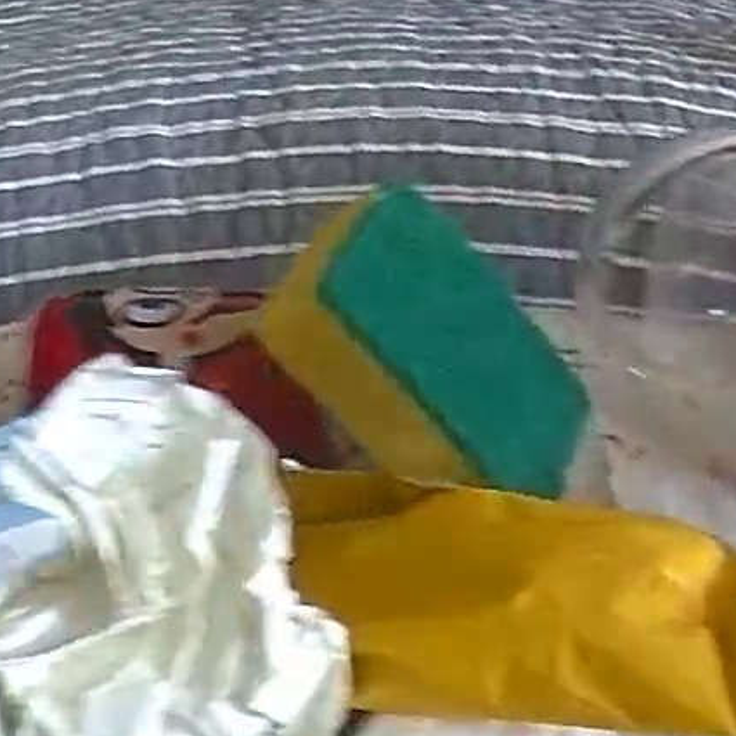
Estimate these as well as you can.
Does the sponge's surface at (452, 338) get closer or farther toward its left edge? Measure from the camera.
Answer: Closer
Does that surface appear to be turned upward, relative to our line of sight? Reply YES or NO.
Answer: YES
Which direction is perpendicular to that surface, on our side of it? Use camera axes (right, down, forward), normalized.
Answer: (0.68, -0.31, -0.67)
